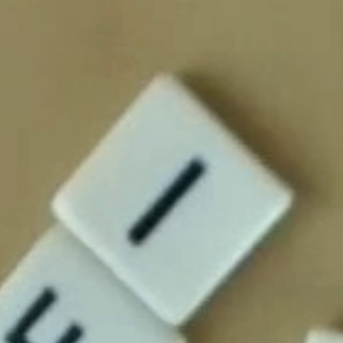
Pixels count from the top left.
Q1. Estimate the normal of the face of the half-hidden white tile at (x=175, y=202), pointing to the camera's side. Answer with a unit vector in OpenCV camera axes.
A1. x=-0.19, y=0.02, z=-0.98

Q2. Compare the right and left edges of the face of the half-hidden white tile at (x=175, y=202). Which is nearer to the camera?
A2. right

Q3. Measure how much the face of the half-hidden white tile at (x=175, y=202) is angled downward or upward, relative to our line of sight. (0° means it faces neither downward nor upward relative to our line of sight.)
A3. 2° down

